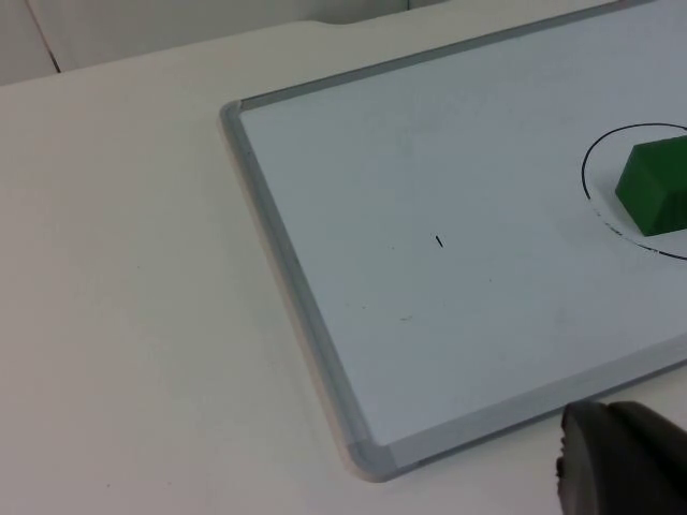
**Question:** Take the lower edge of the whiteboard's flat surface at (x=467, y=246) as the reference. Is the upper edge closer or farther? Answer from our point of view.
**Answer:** Farther.

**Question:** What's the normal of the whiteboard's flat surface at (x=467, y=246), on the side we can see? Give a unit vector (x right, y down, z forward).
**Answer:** (-0.06, -0.65, -0.76)

